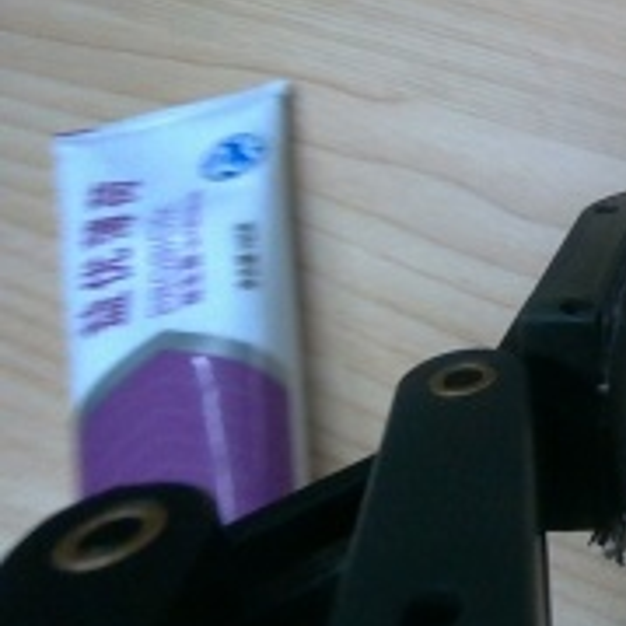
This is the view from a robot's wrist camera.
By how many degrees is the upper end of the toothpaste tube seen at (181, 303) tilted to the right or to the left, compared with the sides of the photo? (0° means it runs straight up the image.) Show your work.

Ends: upper (156, 82); lower (207, 525)
Result: 7° to the left

